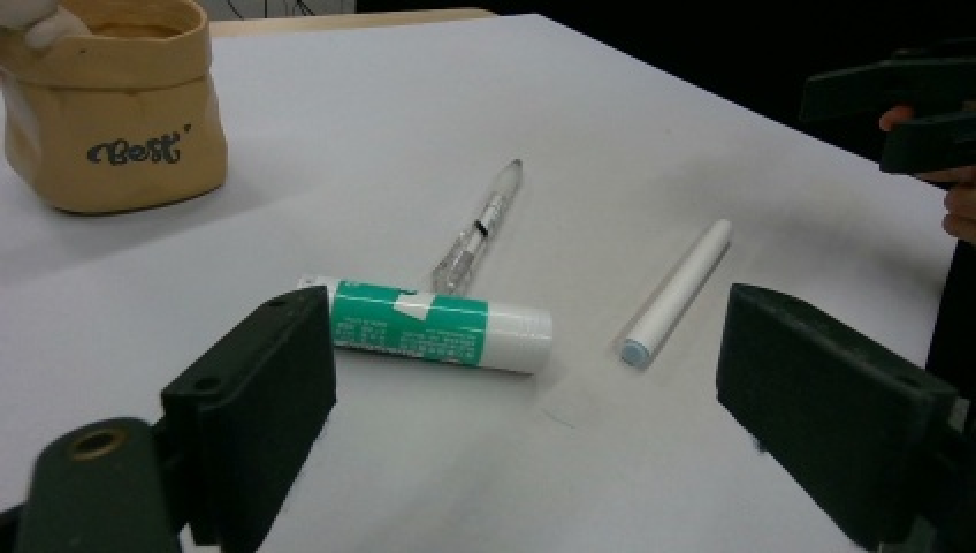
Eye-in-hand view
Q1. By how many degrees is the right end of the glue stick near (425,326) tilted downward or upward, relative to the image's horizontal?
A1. down by 9 deg

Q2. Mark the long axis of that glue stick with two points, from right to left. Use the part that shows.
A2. (550,346) and (295,304)

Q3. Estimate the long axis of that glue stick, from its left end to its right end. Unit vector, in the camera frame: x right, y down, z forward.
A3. x=0.98, y=0.17, z=0.11

